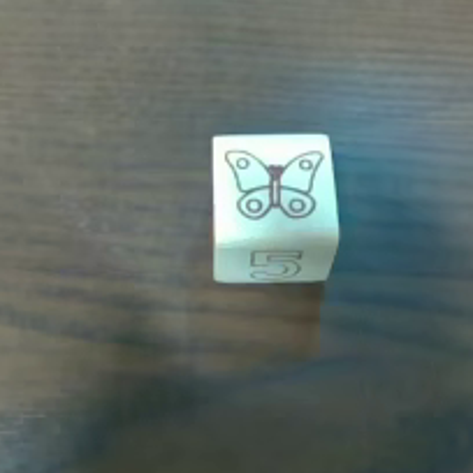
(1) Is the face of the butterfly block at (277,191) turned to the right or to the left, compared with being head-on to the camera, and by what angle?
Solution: Right by 4 degrees
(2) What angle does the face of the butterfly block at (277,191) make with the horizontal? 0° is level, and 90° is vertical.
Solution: 3 degrees
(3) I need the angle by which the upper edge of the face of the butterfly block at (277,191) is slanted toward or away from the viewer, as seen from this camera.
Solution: Away by 24 degrees
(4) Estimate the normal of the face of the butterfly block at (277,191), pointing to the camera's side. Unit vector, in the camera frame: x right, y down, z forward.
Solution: [0.01, -0.35, -0.94]
